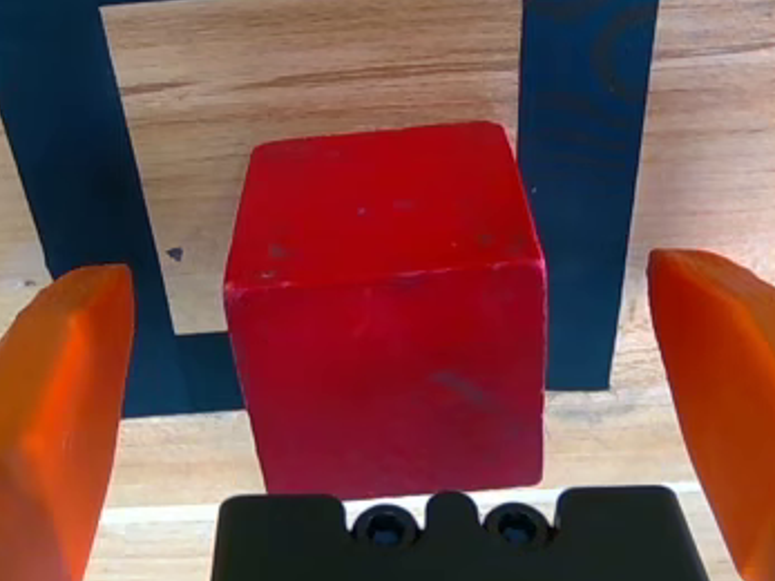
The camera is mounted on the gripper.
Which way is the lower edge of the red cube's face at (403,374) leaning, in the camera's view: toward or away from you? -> away
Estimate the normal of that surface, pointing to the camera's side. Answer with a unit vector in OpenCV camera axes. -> x=0.08, y=0.54, z=-0.84
